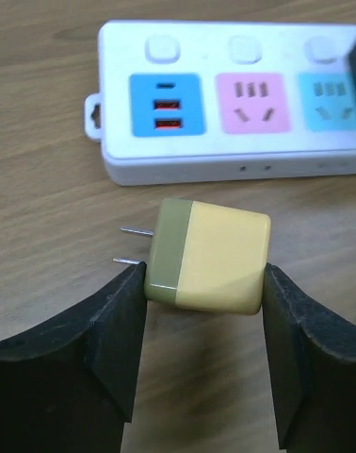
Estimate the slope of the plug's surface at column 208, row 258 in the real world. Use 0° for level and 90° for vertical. 4°.
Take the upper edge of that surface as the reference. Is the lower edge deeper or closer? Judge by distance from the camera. Closer.
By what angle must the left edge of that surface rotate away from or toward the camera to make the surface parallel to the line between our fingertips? Turn it away from the camera by 4°.
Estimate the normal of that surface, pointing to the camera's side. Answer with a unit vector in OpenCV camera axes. x=-0.04, y=-0.28, z=-0.96
